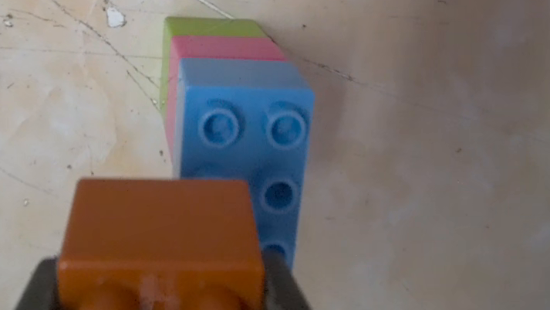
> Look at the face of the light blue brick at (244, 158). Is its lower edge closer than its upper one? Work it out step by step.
Normal (right, down, forward): x=0.24, y=0.40, z=-0.89
Result: no
